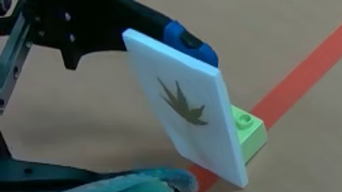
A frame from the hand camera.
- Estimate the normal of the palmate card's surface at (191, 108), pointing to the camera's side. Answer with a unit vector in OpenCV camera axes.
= [-0.65, 0.64, -0.40]
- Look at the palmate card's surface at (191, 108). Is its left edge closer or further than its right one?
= further
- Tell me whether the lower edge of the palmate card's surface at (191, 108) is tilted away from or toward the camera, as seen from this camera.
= away
